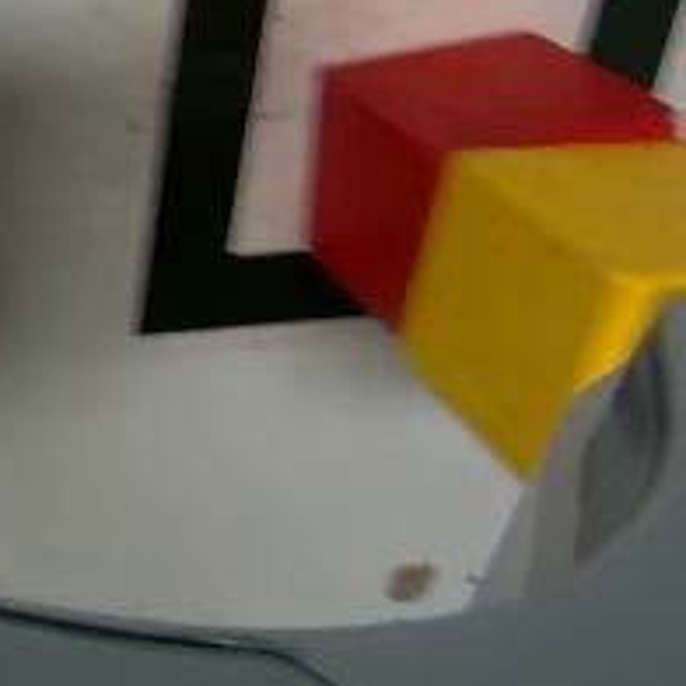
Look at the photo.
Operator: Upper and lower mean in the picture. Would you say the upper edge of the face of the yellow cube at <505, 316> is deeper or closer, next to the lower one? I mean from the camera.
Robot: Closer
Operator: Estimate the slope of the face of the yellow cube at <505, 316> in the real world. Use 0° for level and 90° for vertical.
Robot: 89 degrees
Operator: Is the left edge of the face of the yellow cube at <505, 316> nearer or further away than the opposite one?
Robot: Further away
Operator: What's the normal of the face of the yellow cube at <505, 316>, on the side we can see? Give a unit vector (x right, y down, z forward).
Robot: x=-0.86, y=0.11, z=-0.49
